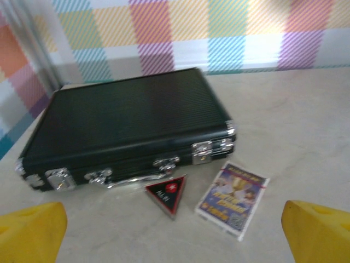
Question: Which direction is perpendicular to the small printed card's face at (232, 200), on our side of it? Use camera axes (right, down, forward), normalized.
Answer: x=-0.10, y=-0.74, z=-0.67

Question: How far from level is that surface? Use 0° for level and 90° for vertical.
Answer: 1 degree

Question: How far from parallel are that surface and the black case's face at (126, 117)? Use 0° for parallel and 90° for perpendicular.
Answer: 1 degree

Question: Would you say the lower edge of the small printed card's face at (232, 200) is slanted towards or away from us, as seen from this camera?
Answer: towards

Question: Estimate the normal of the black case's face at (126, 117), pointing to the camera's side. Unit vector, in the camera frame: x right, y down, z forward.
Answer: x=-0.10, y=-0.75, z=-0.65

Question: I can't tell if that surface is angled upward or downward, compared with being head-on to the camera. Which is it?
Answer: up

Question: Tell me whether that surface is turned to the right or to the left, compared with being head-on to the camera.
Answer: left

